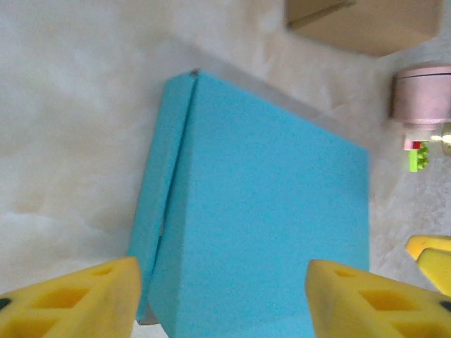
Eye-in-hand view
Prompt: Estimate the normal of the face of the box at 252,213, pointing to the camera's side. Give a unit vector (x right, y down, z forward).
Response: x=0.64, y=-0.06, z=-0.77

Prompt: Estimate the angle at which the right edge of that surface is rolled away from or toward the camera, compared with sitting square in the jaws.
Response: 39 degrees away

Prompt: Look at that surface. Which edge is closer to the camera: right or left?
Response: left

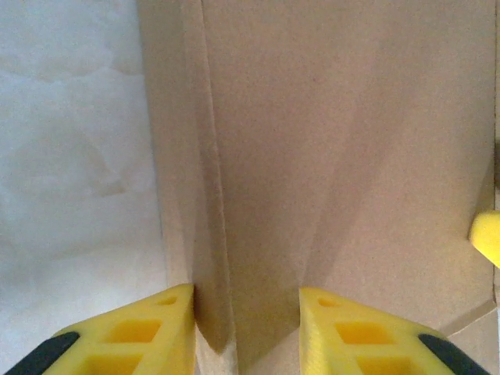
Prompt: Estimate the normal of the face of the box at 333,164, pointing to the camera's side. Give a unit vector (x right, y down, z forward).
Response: x=0.51, y=0.04, z=-0.86

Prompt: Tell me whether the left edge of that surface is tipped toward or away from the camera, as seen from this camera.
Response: toward

